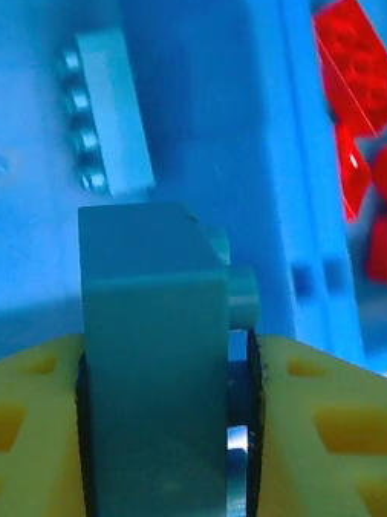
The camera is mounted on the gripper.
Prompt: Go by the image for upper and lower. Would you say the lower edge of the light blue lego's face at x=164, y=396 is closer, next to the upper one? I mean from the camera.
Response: No.

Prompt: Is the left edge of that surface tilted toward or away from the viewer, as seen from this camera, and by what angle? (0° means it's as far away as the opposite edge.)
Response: Toward by 7°.

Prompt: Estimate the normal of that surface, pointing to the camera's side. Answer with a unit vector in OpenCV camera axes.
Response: [0.15, 0.40, -0.90]

